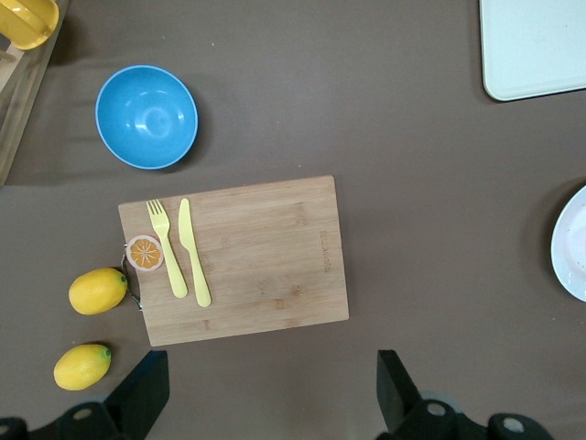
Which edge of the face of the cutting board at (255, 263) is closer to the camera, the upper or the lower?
Upper
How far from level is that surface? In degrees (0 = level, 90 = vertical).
1°
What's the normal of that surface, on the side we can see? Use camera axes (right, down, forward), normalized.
(0.04, 0.19, -0.98)
